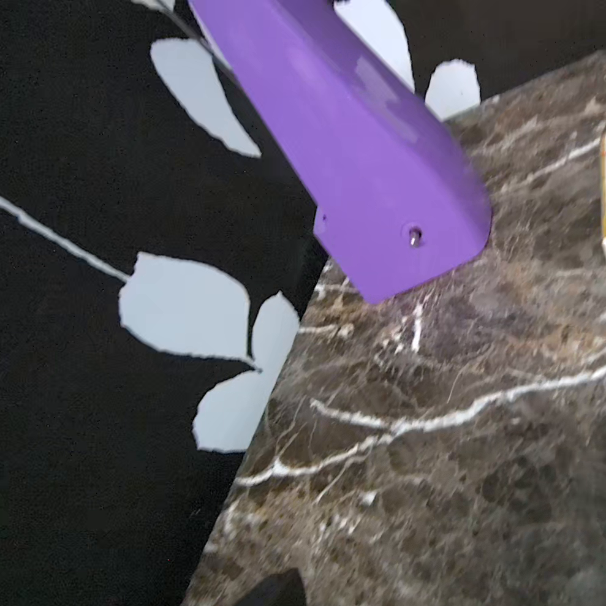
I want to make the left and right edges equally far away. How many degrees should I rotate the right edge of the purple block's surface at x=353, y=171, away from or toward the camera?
turn it 8 degrees away from the camera
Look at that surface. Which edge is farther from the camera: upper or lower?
the lower edge
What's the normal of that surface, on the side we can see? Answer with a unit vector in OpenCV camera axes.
[-0.16, 0.72, -0.68]
